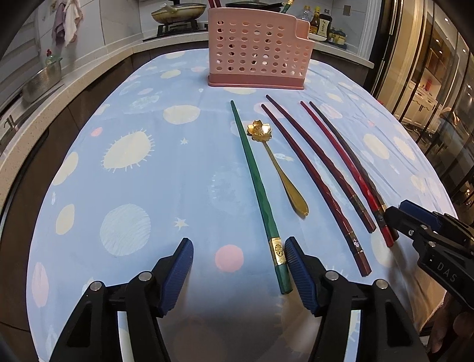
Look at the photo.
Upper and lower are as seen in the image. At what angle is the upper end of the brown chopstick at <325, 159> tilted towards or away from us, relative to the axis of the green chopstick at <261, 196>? Towards by 7°.
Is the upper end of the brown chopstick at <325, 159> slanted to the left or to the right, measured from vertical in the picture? Left.
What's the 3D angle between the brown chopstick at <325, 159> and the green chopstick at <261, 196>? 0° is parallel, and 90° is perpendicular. 9°.
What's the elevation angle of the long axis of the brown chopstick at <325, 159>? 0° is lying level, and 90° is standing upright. 0°.
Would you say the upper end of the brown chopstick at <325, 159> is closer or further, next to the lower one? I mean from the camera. Further.
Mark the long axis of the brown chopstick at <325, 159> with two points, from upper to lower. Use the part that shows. <266, 95> and <373, 231>
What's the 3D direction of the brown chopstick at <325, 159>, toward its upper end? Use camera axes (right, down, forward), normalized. [-0.32, -0.75, 0.58]
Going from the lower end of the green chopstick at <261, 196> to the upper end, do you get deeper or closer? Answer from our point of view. Deeper.
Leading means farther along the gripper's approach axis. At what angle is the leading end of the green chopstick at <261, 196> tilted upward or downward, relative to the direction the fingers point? Up by 40°.
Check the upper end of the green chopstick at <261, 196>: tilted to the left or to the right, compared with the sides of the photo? Left.
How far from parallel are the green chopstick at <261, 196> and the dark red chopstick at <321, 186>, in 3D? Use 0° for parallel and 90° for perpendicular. 7°.
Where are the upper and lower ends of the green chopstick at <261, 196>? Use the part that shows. <231, 100> and <287, 293>
